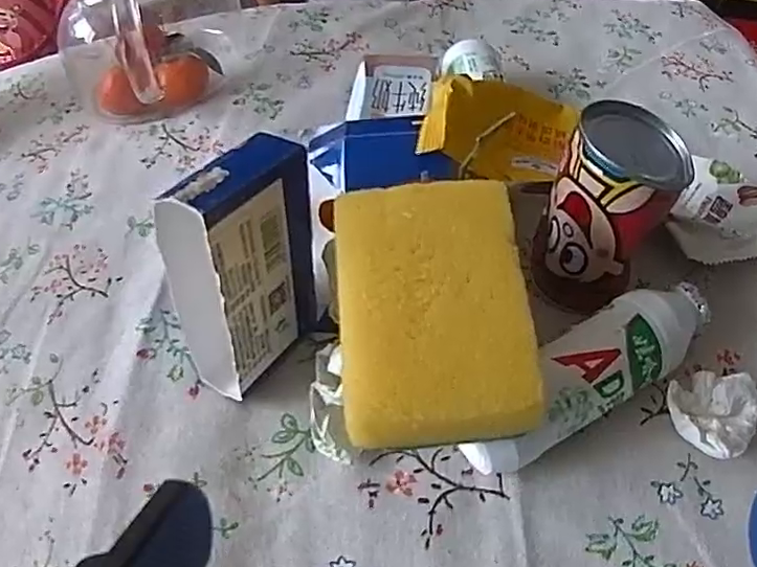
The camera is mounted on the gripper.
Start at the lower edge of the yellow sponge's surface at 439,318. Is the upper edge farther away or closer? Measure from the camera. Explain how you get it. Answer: Normal (right, down, forward): [-0.03, -0.50, -0.87]
Result: farther away
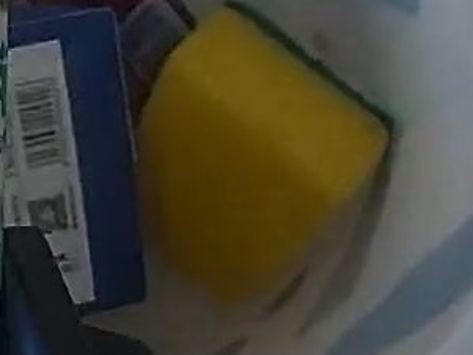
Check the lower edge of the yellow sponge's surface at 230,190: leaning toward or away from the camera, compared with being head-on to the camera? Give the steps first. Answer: Normal (right, down, forward): [-0.43, 0.52, -0.74]
Result: away from the camera
